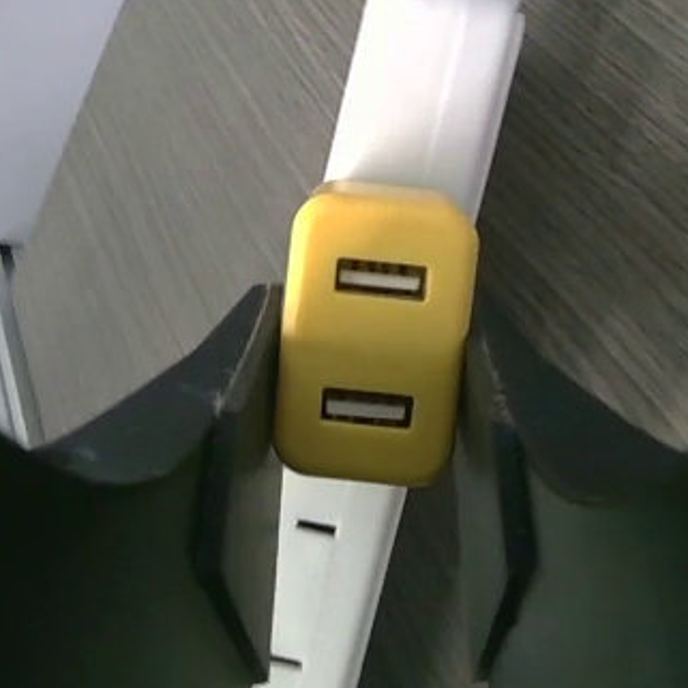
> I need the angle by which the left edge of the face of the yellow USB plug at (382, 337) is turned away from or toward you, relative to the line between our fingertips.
1° away.
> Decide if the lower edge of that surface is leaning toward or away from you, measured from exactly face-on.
Away.
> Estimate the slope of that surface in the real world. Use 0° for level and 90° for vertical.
49°.
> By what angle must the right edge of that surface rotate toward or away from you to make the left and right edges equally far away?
Turn it 1° away from me.
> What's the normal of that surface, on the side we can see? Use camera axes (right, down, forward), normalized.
[-0.06, 0.18, -0.98]
